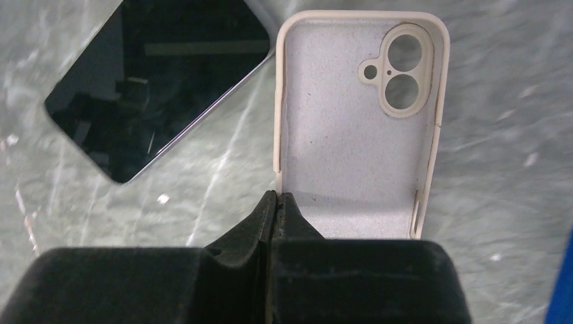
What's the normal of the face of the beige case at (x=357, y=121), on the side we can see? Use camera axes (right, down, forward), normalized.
x=0.00, y=0.31, z=-0.95
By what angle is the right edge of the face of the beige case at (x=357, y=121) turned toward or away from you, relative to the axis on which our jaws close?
1 degree away.
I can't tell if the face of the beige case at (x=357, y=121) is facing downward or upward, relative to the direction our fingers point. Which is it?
Up.
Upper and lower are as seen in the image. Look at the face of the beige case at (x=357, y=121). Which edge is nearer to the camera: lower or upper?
Upper.
